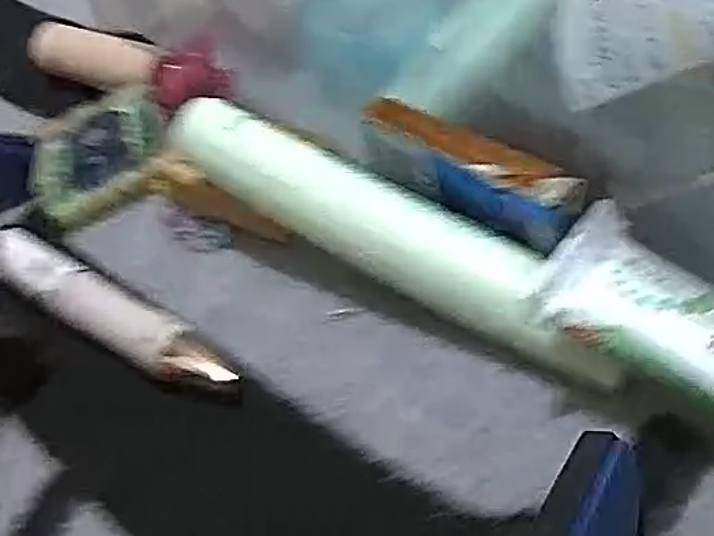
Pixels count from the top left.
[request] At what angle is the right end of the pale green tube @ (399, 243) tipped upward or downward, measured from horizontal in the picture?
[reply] Downward by 31 deg
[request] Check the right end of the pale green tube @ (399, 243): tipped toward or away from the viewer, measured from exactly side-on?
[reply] Toward the viewer
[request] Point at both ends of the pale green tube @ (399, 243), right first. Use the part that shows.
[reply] (627, 372) and (182, 103)
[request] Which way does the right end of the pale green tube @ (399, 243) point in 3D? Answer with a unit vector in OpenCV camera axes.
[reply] [0.75, 0.45, -0.49]
